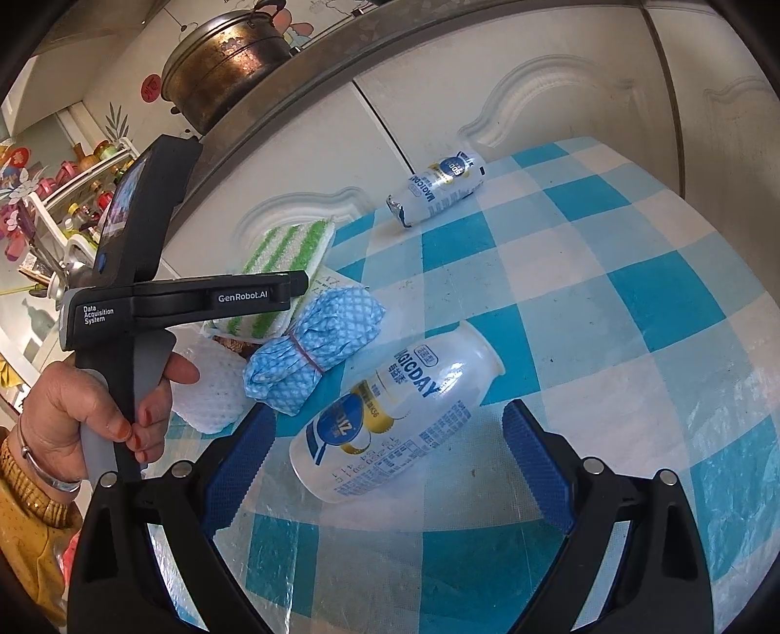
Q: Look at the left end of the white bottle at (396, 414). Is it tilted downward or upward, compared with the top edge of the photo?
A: Downward
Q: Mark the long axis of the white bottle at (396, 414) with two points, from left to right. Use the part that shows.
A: (303, 484) and (485, 338)
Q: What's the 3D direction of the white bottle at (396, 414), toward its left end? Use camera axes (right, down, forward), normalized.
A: [-0.77, 0.64, -0.04]
